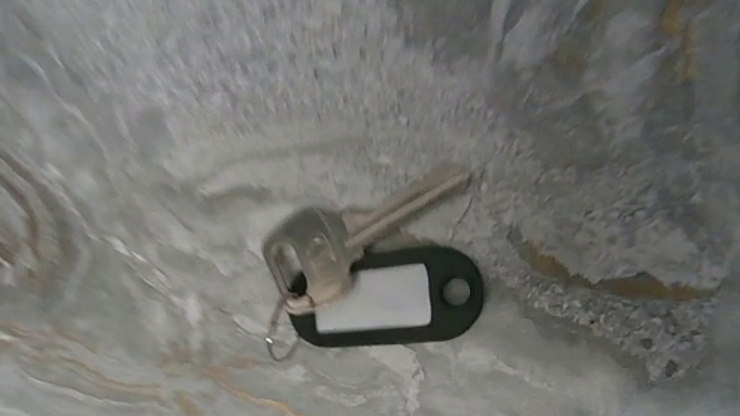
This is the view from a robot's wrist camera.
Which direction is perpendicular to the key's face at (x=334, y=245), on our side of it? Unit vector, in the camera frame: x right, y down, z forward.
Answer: [-0.33, -0.02, -0.94]
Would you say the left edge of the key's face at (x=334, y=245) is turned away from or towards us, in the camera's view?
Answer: Away.
